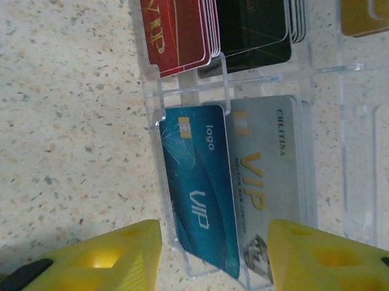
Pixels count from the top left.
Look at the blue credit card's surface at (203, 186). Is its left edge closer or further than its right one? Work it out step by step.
Normal (right, down, forward): [-0.71, 0.22, -0.67]
Result: further

